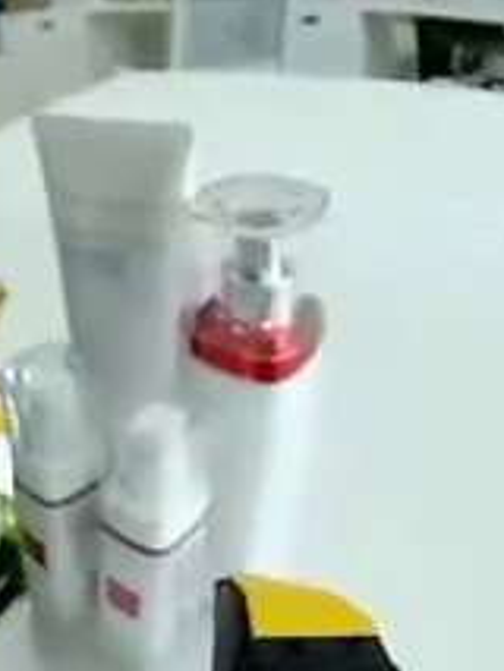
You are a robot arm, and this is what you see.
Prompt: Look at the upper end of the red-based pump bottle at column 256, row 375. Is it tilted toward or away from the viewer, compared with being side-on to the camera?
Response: Toward the viewer.

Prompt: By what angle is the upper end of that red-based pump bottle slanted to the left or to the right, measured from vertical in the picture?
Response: 0°.

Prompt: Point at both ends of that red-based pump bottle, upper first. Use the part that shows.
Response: column 246, row 174 and column 243, row 576

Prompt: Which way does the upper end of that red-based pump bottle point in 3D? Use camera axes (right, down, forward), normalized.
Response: [-0.03, -0.93, -0.37]

